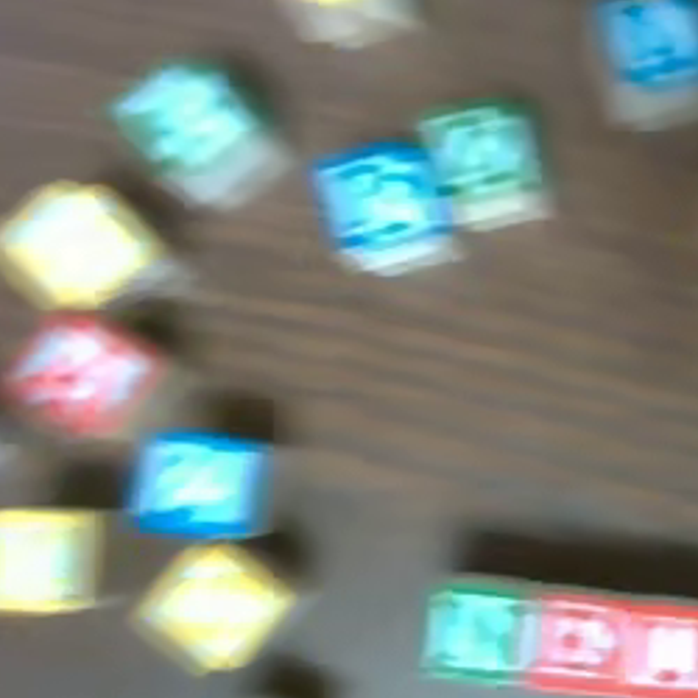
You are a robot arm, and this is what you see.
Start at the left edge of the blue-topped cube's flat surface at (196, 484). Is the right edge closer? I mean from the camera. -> yep
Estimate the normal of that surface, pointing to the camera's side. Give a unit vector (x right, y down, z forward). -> (-0.21, -0.16, -0.96)
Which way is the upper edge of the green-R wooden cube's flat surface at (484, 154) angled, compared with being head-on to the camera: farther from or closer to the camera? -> farther from the camera
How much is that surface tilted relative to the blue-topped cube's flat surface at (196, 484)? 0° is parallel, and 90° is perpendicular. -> 2 deg
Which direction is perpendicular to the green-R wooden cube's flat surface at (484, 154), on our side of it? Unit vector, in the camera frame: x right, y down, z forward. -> (-0.20, -0.12, -0.97)
